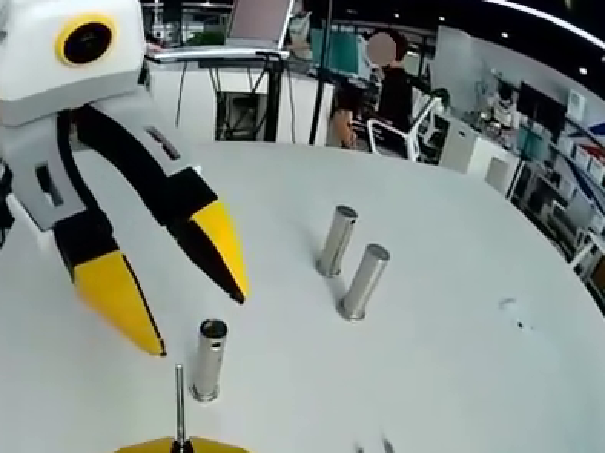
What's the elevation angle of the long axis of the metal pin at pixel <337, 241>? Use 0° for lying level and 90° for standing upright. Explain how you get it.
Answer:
Ends: upper <347, 206>; lower <325, 276>
Axis, lower to upper (right, down, forward): [0.22, -0.86, -0.46]
Up: [0.22, -0.84, -0.49]
Result: 88°.
